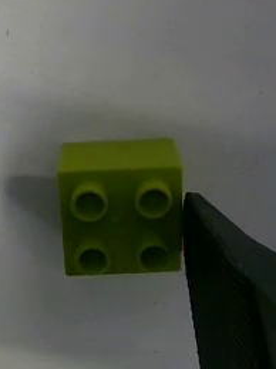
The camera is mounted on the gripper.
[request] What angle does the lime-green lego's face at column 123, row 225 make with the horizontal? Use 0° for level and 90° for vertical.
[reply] 1°
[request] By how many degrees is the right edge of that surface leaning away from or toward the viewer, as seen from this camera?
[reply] away by 2°
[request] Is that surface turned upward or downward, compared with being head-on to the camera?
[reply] down
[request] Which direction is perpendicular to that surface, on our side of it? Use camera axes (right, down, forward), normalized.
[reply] x=0.05, y=0.42, z=-0.91
